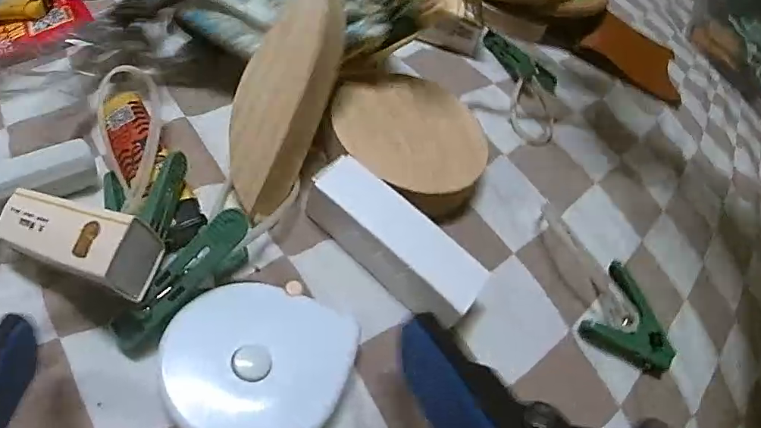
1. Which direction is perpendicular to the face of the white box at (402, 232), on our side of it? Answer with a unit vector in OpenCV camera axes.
[0.24, -0.52, -0.82]
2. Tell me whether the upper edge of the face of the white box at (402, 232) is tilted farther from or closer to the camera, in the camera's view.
Farther
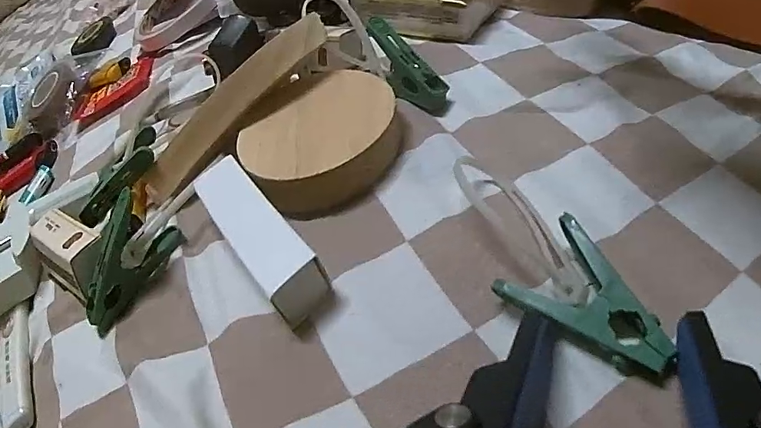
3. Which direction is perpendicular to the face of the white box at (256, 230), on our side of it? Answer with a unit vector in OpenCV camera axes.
[-0.24, -0.61, -0.75]
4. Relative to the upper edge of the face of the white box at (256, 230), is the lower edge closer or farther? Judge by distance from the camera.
Closer
